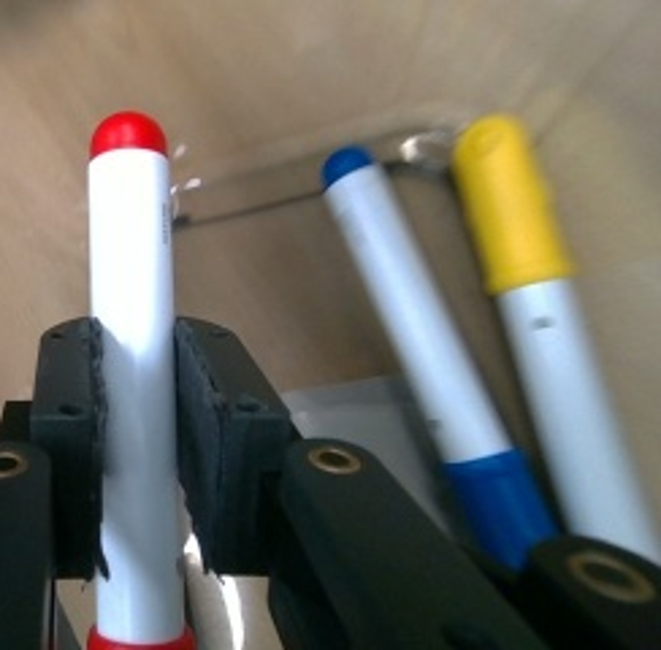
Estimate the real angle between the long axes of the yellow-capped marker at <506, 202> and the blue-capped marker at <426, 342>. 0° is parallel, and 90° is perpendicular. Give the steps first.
Ends: lower <530, 285>; upper <481, 119>
Axis, upper to lower (right, down, forward): (0.20, 0.97, -0.12)
Other ends: upper <338, 150>; lower <528, 565>
Other axis, lower to upper: (-0.36, -0.92, 0.14)
Result: 9 degrees
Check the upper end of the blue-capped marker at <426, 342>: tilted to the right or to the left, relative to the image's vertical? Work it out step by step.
Ends: upper <338, 150>; lower <528, 565>
Result: Left
